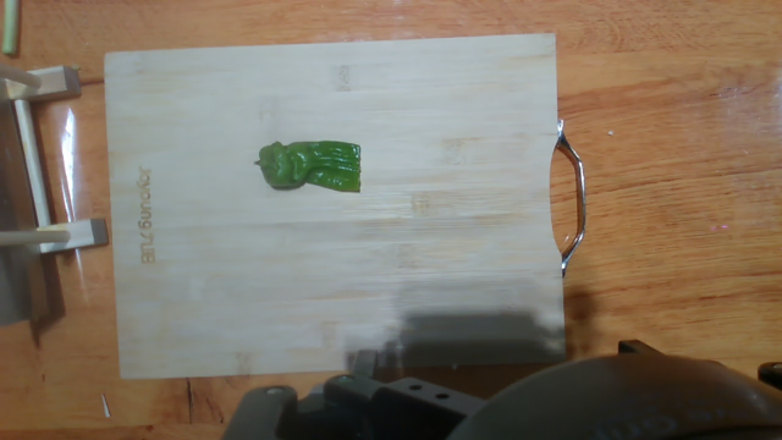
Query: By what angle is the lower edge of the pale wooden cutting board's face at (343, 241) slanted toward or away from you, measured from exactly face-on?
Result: away from me by 4 deg
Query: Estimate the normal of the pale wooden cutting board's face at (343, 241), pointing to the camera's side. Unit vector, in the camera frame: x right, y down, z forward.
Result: x=-0.01, y=0.03, z=-1.00
